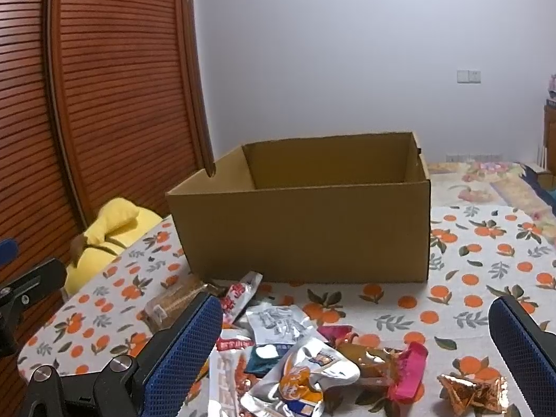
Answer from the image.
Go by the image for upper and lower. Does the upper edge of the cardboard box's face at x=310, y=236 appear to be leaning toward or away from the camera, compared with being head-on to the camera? toward the camera
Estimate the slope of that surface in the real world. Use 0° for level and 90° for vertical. 87°
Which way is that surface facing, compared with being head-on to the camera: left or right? left
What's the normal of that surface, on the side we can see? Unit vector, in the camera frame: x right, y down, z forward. [-0.30, 0.47, -0.83]
